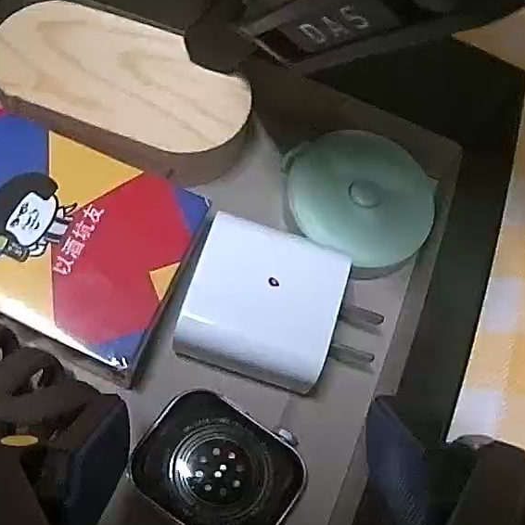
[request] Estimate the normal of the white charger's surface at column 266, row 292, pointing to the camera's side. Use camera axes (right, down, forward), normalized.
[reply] x=0.14, y=-0.33, z=-0.93
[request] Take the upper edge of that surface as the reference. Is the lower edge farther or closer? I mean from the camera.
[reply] closer
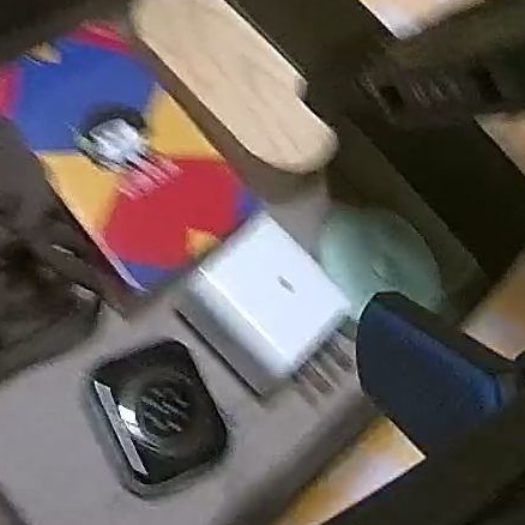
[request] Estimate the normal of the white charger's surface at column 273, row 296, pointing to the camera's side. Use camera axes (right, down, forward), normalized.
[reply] x=0.35, y=-0.40, z=-0.85
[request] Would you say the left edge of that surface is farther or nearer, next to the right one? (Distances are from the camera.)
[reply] nearer
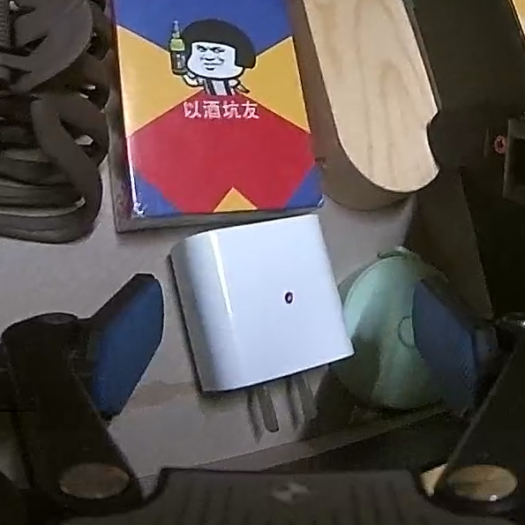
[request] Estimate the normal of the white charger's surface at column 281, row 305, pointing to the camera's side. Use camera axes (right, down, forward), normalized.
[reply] x=0.36, y=-0.15, z=-0.92
